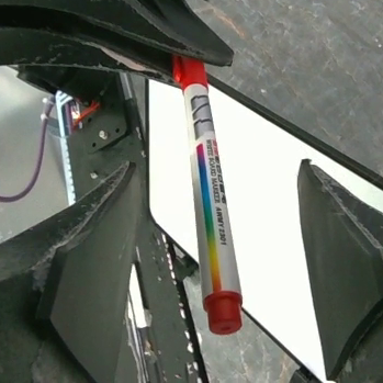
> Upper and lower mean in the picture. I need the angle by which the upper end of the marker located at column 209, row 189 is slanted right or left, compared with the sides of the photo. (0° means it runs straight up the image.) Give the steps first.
Ends: upper column 191, row 55; lower column 228, row 334
Result: 7 degrees left
